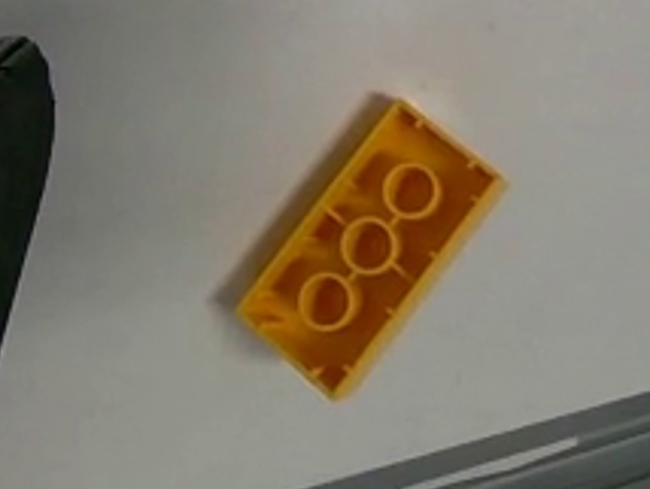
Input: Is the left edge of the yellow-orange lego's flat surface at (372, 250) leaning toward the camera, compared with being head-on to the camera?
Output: no
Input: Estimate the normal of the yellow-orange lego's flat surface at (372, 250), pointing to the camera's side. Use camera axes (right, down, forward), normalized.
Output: x=-0.32, y=-0.06, z=-0.94
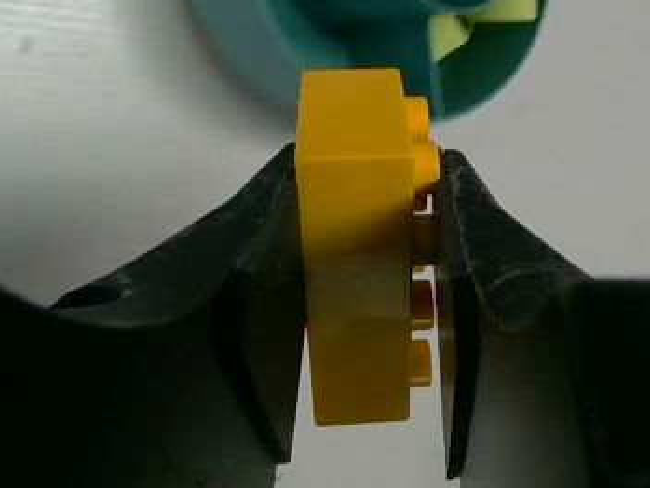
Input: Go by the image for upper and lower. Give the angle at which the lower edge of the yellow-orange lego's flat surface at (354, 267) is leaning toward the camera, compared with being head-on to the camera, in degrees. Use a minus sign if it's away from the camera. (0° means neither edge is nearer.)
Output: -36
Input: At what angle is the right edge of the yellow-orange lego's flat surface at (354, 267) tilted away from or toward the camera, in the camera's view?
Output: 2 degrees away from the camera
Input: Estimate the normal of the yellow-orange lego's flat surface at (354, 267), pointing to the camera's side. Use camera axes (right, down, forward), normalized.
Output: x=-0.01, y=0.57, z=-0.82
